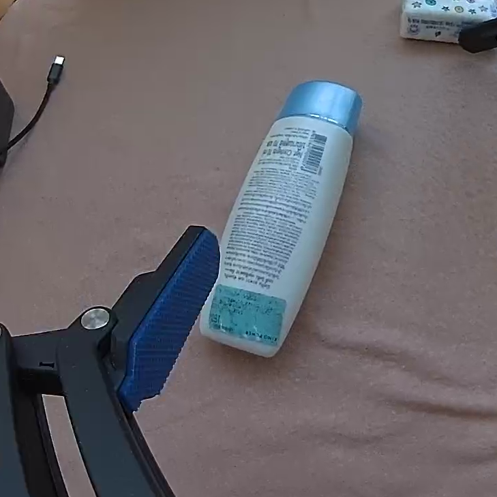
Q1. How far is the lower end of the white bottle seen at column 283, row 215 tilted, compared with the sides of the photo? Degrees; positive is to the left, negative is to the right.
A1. 20

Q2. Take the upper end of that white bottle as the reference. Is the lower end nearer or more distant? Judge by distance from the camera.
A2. nearer

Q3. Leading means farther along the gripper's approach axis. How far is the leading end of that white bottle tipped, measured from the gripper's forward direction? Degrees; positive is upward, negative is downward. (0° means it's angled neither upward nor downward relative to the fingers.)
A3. 35

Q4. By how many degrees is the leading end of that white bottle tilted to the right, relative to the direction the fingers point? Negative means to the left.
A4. 16

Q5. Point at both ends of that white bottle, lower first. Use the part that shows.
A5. column 237, row 350 and column 333, row 81

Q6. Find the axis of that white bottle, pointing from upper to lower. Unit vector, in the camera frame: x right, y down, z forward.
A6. [-0.35, 0.90, -0.28]

